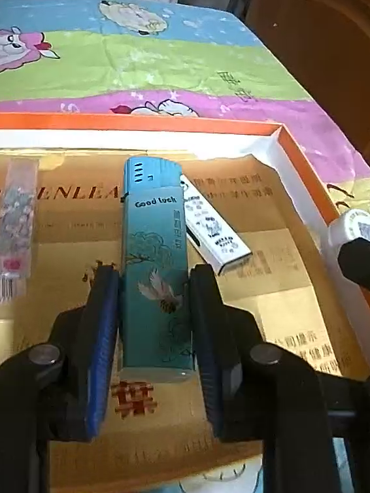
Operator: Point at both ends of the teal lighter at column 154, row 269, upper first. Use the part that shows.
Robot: column 153, row 156 and column 155, row 381
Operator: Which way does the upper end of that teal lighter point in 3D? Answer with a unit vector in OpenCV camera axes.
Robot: [-0.05, -0.89, 0.46]
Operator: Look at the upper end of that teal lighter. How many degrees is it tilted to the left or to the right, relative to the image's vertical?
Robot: 1 degree left
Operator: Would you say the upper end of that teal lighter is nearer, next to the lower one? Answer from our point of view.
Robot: no
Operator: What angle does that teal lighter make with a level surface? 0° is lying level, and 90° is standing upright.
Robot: 9 degrees
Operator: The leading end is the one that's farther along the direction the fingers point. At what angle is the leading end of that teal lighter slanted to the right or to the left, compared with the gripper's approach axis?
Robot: 1 degree left
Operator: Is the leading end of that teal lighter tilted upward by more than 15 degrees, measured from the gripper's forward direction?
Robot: yes
